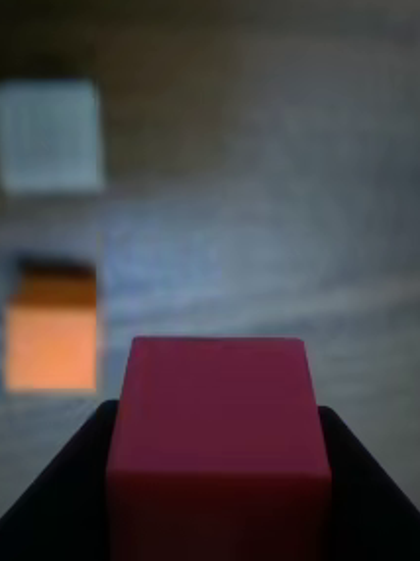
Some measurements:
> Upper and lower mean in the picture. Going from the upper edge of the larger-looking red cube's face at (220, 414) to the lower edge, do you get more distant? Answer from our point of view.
No
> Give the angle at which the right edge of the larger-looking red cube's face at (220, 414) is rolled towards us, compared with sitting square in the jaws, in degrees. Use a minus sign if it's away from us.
-3
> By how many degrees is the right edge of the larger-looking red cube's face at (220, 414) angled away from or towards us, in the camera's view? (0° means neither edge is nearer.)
3° away from us
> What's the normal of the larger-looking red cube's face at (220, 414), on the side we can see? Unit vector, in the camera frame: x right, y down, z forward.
[0.03, -0.83, -0.56]
